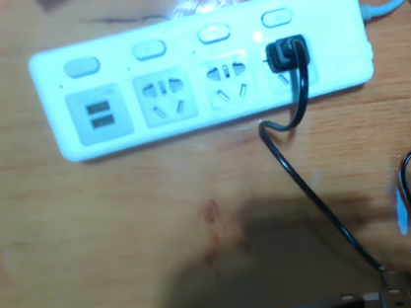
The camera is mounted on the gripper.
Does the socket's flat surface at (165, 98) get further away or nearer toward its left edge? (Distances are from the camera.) further away
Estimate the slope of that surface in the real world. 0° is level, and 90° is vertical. 1 degree
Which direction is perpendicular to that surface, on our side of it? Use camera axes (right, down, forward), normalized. (-0.09, 0.09, -0.99)
